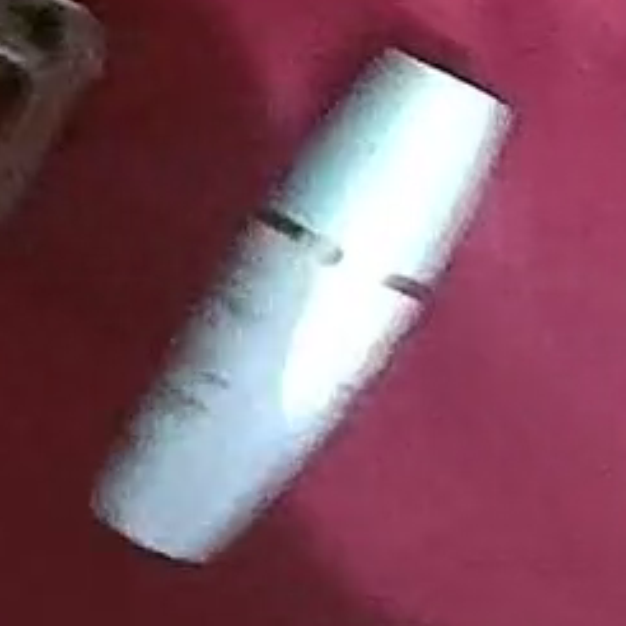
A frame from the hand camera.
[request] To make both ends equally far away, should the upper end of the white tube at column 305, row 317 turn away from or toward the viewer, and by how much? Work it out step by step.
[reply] Ends: upper column 456, row 74; lower column 140, row 547
Axis, lower to upper (right, down, forward): x=0.50, y=-0.86, z=-0.13
Result: Turn it 8 degrees away from the viewer.
